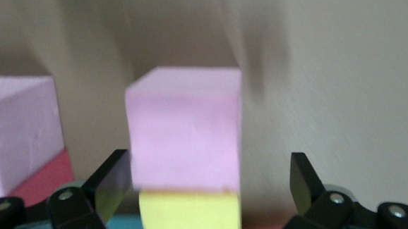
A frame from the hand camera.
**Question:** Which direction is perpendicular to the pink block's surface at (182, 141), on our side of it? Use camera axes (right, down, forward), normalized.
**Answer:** [-0.12, 0.39, -0.91]

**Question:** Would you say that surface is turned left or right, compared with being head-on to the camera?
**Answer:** Left

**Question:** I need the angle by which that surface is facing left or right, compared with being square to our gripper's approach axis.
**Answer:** 2° left

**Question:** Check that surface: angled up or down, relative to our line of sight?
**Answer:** Down

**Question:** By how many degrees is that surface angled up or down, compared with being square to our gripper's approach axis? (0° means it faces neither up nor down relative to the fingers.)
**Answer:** 7° down

